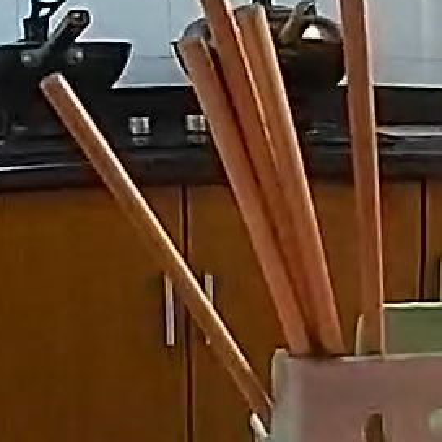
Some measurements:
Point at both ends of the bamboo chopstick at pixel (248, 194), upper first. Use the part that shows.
(188, 35) and (303, 356)
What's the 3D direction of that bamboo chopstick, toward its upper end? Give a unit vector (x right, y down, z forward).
(-0.30, -0.80, -0.52)
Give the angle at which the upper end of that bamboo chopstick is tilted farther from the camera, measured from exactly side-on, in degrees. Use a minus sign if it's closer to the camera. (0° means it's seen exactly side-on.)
-32
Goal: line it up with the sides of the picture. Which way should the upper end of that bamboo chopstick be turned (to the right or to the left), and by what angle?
Turn it right by 20 degrees
